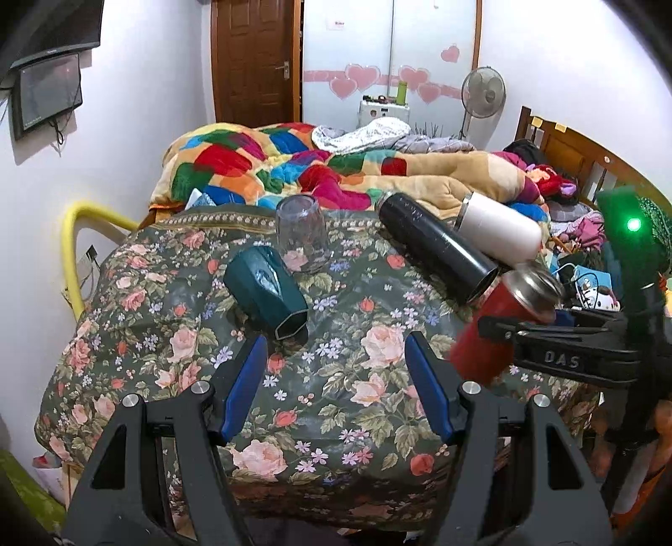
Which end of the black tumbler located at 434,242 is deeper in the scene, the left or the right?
left
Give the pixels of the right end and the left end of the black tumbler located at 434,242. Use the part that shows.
484,291 and 380,197
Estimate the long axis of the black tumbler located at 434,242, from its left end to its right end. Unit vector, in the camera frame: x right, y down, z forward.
x=0.48, y=0.65, z=-0.58
